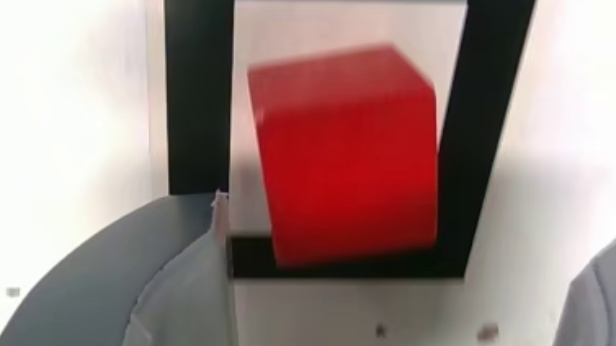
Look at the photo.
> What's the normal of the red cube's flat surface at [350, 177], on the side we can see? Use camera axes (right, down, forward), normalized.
(0.12, 0.34, -0.93)
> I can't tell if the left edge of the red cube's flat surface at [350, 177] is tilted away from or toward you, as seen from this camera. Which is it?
toward
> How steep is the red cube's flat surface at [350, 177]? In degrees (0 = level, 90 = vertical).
4 degrees
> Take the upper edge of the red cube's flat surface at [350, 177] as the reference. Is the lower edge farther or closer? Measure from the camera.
farther
